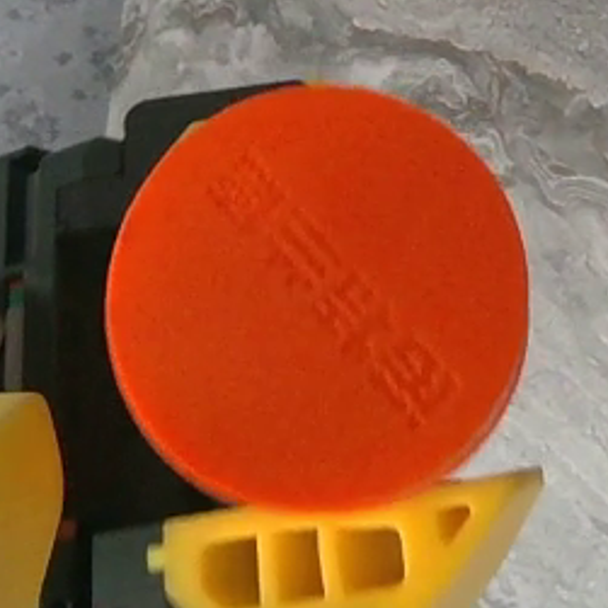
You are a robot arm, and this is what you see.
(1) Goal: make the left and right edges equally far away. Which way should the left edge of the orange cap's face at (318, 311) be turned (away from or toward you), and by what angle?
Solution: Turn it toward me by 4°
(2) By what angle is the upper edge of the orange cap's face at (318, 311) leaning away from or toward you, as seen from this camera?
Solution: Away from me by 6°
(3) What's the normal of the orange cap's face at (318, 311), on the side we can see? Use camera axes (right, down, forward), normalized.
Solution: x=-0.08, y=-0.11, z=-0.99
